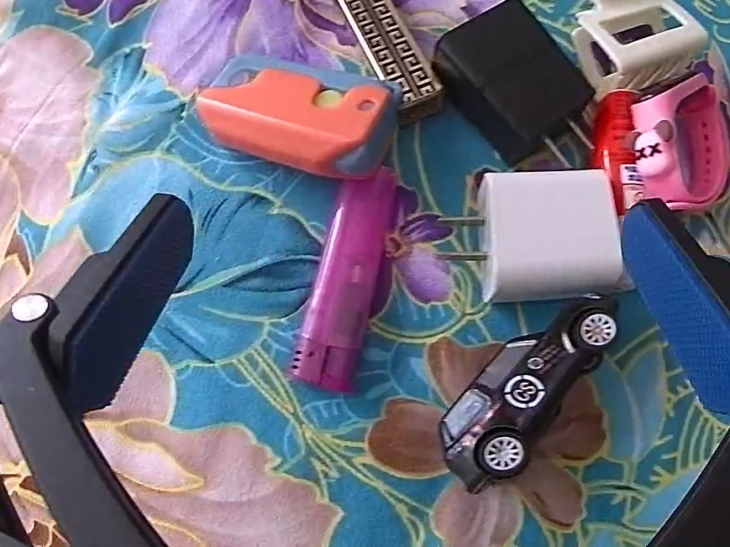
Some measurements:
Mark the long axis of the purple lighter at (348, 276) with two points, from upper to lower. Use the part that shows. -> (378, 165) and (317, 386)
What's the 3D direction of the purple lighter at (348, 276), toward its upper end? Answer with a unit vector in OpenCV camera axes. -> x=0.24, y=-0.93, z=0.28
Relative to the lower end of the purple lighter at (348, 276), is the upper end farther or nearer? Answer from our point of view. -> Farther
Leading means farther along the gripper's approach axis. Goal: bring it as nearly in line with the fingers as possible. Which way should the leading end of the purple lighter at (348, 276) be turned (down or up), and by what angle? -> Turn it 32° down
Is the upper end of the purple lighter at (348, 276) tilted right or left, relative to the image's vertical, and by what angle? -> 16° right
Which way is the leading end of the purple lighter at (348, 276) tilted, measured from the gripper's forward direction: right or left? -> Right
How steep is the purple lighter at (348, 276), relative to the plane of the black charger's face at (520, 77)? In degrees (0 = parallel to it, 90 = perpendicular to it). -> 12°
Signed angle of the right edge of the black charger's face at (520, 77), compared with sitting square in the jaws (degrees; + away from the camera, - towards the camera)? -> 2
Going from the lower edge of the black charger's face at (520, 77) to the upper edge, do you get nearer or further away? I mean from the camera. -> Further away
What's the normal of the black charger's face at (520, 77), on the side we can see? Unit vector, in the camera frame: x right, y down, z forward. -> x=-0.02, y=-0.09, z=-1.00
